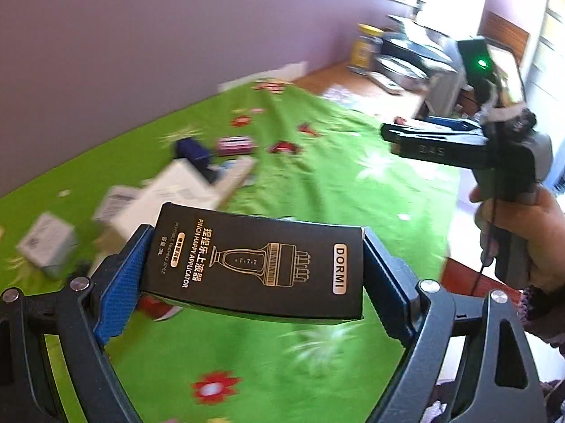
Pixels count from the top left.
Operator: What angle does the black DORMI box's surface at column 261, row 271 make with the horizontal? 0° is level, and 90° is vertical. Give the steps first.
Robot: Normal (right, down, forward): [0.04, -0.46, -0.89]
Up: [0.15, -0.63, -0.76]
Result: 14°
